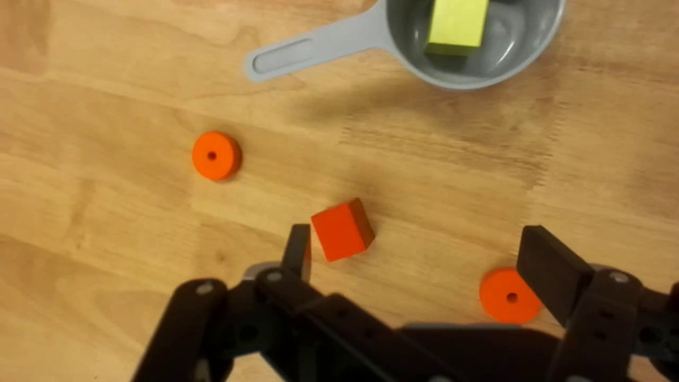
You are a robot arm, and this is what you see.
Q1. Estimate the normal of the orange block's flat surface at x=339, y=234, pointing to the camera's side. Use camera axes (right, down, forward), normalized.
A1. (-0.27, 0.11, -0.96)

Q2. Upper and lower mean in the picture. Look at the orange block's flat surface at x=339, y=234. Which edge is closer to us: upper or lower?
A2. the upper edge

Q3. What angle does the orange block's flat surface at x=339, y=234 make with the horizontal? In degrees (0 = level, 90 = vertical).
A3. 1°

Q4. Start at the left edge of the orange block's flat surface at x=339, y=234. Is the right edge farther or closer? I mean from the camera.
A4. closer

